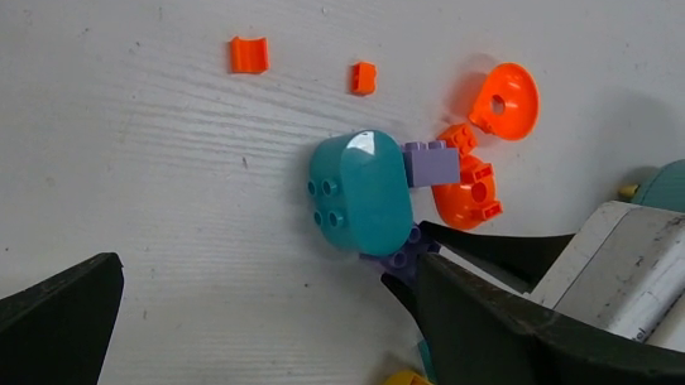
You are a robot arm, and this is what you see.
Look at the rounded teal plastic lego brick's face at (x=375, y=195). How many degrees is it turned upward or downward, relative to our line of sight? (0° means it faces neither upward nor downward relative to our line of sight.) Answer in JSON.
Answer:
{"direction": "up", "degrees": 1}
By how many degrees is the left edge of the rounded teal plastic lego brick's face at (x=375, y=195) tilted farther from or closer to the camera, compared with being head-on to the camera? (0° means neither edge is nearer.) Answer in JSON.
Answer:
{"direction": "closer", "degrees": 34}
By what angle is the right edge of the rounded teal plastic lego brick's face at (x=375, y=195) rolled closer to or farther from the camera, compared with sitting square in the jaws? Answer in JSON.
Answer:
{"direction": "farther", "degrees": 24}
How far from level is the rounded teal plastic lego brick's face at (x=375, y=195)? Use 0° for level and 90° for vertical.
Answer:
1°
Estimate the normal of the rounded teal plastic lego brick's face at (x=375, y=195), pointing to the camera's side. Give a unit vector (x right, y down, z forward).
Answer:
x=0.50, y=-0.02, z=-0.86
